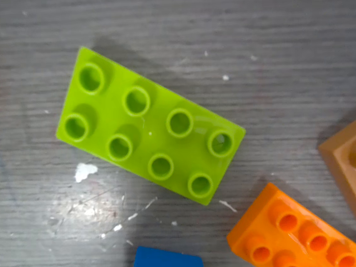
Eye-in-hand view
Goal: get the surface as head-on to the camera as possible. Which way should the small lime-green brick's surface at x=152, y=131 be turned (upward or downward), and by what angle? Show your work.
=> Normal (right, down, forward): x=-0.02, y=0.13, z=-0.99
Result: turn it upward by 7 degrees
